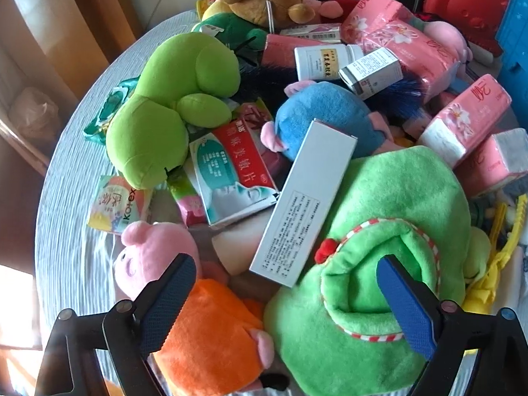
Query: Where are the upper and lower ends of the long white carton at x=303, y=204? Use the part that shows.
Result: x=336, y=126 and x=269, y=280
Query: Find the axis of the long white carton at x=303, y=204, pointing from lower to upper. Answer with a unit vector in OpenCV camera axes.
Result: x=0.37, y=-0.91, z=-0.19
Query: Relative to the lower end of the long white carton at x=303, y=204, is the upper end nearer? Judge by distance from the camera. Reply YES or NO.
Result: YES
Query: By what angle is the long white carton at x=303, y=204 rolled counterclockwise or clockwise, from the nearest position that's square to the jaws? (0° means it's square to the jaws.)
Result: clockwise by 22 deg
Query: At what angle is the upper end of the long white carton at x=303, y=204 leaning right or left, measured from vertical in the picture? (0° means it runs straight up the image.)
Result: right by 23 deg
